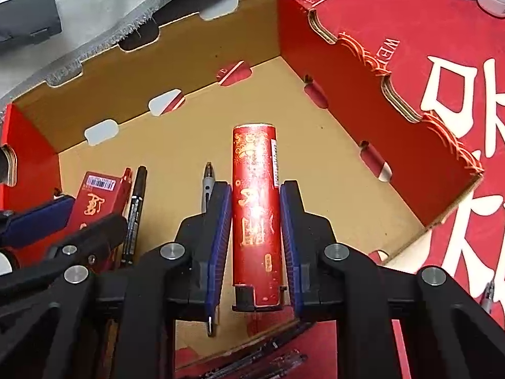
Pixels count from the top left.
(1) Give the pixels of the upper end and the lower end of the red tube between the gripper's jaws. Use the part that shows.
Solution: (252, 124) and (261, 311)
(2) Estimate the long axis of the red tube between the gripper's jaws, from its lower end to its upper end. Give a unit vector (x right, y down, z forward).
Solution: (-0.04, -0.95, 0.31)
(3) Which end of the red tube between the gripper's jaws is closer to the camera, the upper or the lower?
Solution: the lower end
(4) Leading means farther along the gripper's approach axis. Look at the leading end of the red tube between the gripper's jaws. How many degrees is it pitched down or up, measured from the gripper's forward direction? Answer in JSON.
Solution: {"direction": "up", "degrees": 43}
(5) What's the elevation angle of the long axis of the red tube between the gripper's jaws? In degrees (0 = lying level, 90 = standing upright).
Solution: 7°
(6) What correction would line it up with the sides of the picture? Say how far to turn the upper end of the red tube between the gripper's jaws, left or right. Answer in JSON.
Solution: {"turn": "right", "degrees": 3}
